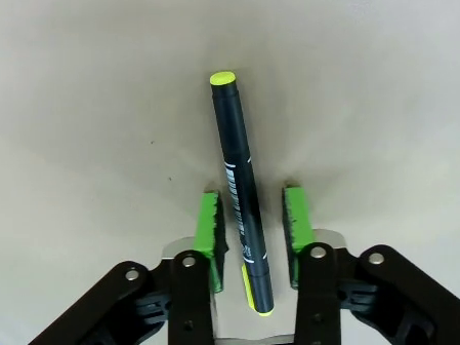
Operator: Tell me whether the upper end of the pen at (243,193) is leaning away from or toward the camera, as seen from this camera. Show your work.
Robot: Ends: upper (223,71); lower (263,315)
Axis, lower to upper (right, down, forward): (-0.15, -0.84, -0.53)
Result: toward the camera
